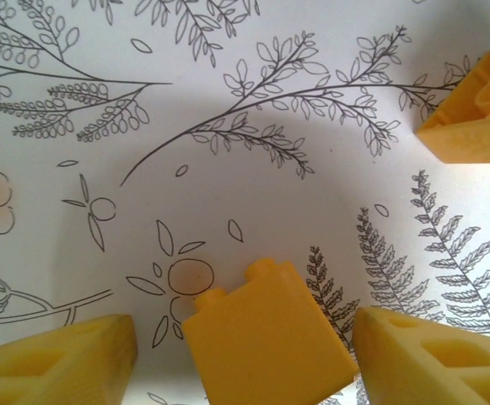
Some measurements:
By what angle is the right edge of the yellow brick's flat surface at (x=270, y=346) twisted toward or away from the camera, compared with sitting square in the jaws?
8° toward the camera

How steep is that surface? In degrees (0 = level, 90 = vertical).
27°

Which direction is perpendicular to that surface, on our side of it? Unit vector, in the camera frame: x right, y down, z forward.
(-0.14, -0.29, -0.95)

